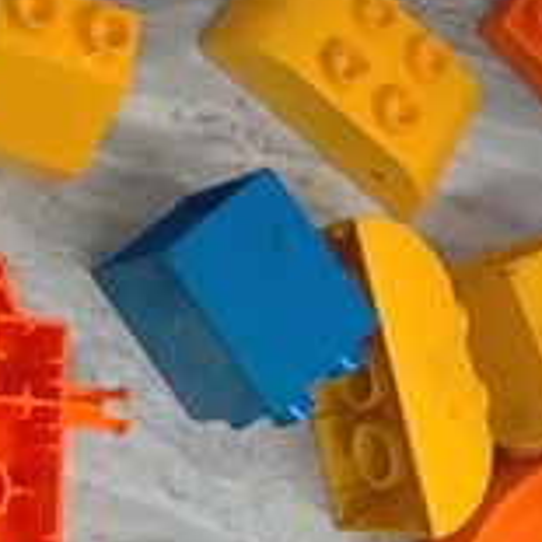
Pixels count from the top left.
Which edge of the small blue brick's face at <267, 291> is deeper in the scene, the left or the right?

The right edge.

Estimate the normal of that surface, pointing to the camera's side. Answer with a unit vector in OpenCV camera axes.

(0.52, -0.13, -0.84)

